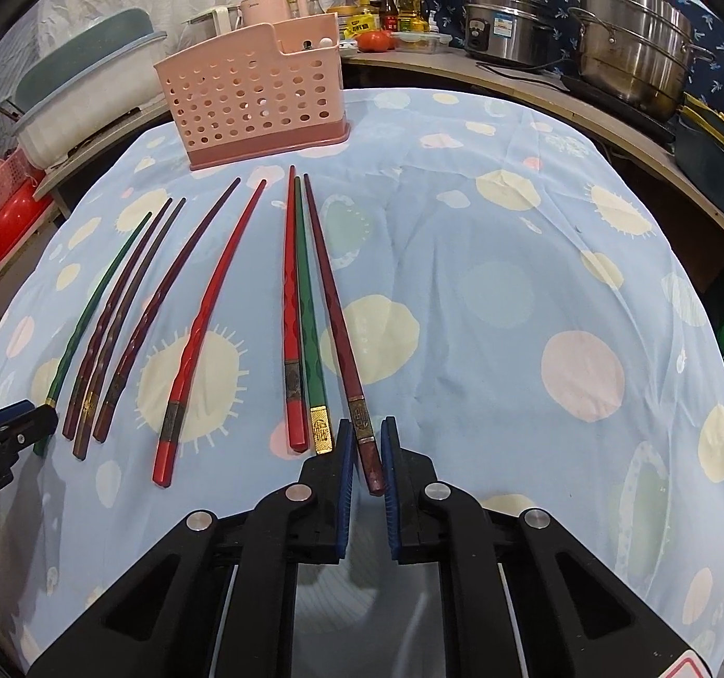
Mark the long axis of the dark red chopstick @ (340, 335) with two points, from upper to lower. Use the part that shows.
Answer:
(305, 174) and (380, 495)
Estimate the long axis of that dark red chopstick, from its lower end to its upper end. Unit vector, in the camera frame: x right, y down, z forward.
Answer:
x=-0.22, y=-0.80, z=0.56
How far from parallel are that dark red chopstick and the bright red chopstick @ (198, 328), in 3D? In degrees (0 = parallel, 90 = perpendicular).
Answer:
14°
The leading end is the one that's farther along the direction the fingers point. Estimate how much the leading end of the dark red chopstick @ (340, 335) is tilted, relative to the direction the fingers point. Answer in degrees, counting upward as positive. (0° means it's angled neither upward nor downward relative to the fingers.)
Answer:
43
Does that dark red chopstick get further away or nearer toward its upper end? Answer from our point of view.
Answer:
Further away
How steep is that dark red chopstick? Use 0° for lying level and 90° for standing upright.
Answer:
1°
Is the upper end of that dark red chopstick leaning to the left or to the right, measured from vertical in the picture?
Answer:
Left
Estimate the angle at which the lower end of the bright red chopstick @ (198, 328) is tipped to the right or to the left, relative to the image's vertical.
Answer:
Left by 19°
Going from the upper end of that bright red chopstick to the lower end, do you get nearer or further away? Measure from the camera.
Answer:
Nearer
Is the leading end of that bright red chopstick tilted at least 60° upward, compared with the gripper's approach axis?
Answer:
No
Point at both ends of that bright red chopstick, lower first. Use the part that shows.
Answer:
(160, 486) and (264, 179)
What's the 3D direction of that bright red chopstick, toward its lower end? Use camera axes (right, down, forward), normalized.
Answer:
x=-0.02, y=0.83, z=-0.56
